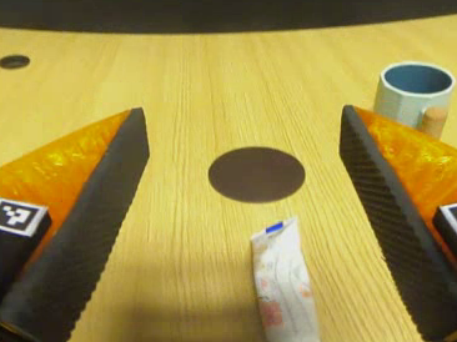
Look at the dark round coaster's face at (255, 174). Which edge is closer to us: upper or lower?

lower

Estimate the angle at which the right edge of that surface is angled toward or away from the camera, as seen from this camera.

toward by 2 degrees

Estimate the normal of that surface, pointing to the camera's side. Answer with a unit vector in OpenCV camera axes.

(-0.06, -0.70, -0.72)

